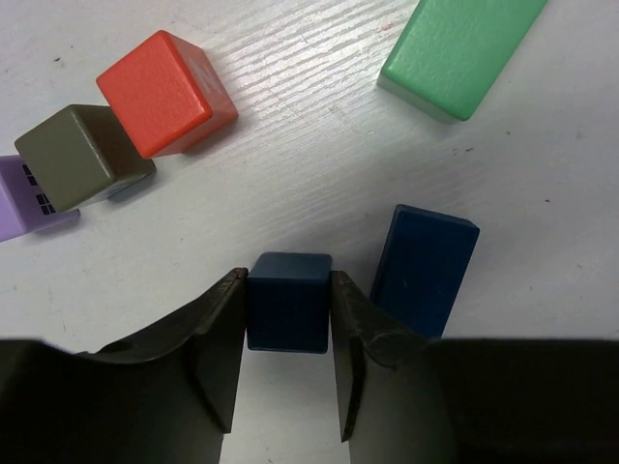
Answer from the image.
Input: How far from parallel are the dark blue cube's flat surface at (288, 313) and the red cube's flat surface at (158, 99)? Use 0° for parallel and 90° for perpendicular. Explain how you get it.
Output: Normal (right, down, forward): x=-0.09, y=0.32, z=-0.94
Other normal: x=-0.09, y=0.28, z=-0.96
Result: 2 deg
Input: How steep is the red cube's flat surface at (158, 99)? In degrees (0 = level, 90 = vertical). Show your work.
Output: Normal (right, down, forward): x=-0.09, y=0.28, z=-0.96
Up: x=-0.12, y=0.27, z=-0.96
Result: 1 deg
